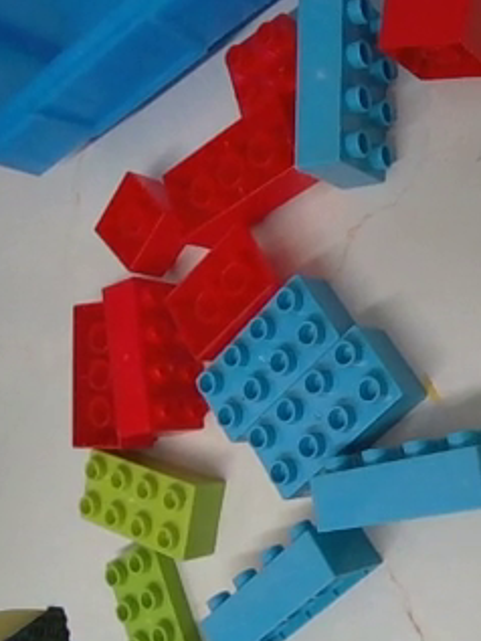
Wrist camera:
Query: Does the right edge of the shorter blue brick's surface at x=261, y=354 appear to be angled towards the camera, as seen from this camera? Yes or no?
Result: yes
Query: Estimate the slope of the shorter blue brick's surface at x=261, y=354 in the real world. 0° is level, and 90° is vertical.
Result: 1 deg
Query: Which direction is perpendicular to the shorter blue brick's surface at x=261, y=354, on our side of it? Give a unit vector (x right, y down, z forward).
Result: [-0.64, -0.08, -0.76]
